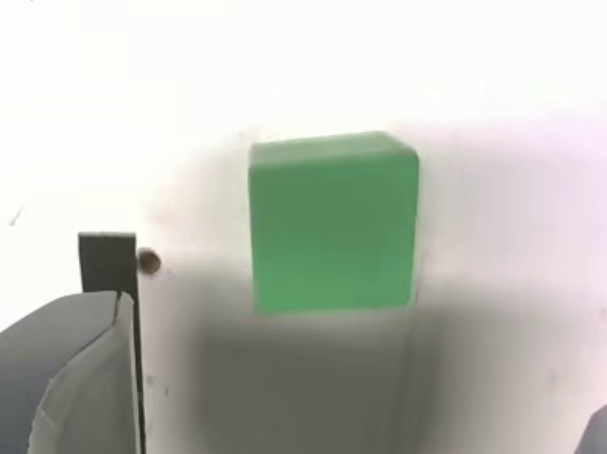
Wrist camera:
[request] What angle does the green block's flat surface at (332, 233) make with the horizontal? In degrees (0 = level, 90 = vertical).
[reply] 2 degrees
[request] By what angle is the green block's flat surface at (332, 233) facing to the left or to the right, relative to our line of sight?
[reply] 7 degrees right
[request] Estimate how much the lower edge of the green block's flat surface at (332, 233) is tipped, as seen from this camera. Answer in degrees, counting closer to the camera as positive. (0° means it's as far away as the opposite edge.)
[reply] -13
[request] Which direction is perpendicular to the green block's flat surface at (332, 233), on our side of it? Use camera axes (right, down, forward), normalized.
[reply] x=0.08, y=0.22, z=-0.97
